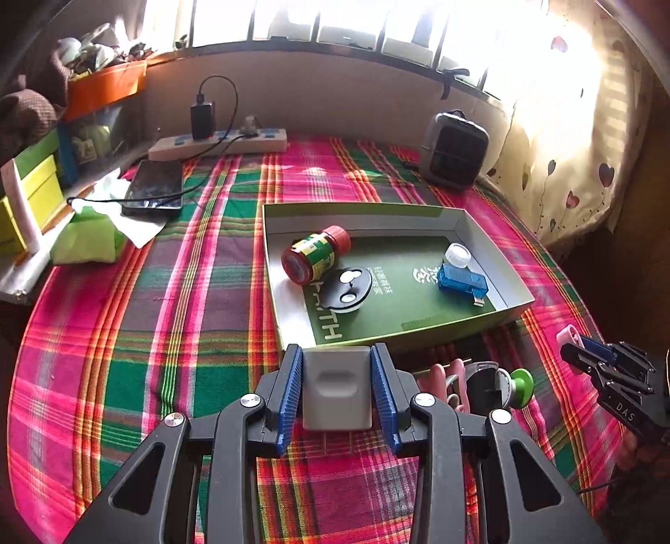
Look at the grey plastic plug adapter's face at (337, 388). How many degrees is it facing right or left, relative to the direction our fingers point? Left by 2°
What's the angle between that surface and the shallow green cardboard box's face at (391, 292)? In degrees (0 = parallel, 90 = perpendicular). 34°
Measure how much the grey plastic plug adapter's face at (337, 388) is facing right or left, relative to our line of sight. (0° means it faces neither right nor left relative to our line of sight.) 0°
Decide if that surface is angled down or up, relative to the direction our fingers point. Up
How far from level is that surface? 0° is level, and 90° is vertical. 34°
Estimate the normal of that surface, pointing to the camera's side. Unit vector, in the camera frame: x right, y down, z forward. x=-0.01, y=-0.20, z=-0.98
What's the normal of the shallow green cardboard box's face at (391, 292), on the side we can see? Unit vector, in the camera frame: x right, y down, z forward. x=0.17, y=-0.68, z=-0.71
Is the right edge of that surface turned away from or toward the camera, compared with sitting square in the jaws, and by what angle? Away from the camera by 9°
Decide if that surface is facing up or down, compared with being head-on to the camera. Up
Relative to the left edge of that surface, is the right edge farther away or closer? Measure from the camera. Farther away
